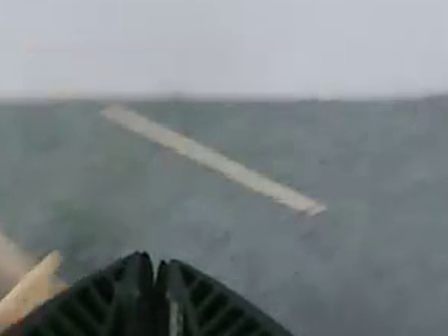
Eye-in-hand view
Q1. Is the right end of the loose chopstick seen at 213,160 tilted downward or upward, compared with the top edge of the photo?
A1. downward

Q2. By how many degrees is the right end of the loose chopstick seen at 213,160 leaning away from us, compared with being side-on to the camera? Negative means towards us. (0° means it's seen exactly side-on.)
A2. -12

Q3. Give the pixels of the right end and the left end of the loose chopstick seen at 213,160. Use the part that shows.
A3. 322,214 and 105,106

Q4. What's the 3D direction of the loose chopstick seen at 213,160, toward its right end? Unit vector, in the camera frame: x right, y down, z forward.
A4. (0.88, 0.44, -0.19)

